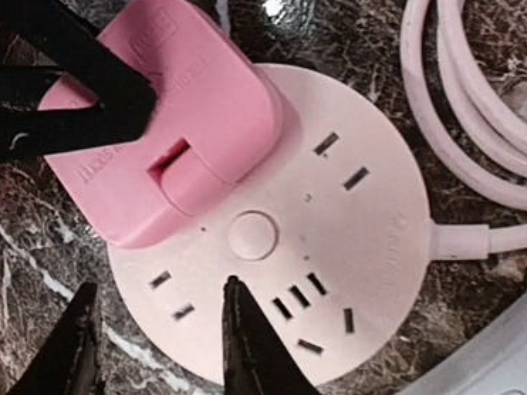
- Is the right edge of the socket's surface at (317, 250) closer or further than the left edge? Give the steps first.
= Normal (right, down, forward): x=-0.28, y=0.07, z=-0.96
Result: Closer.
